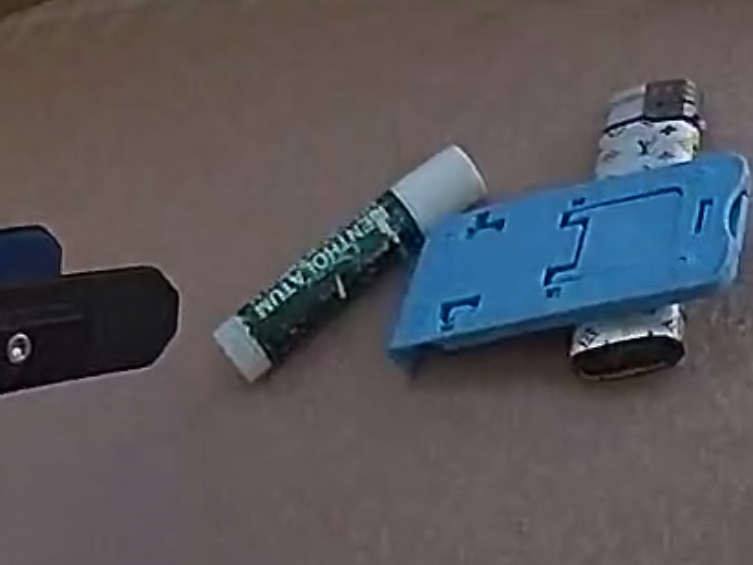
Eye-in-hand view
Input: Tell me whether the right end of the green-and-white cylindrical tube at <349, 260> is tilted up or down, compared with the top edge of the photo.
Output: up
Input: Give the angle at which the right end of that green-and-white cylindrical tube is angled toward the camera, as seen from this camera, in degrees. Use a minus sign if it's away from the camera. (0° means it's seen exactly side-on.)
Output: -4
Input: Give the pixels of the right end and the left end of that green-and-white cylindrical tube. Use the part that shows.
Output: <473, 164> and <230, 363>
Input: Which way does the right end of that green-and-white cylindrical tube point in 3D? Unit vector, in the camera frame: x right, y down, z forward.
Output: [0.79, -0.61, 0.07]
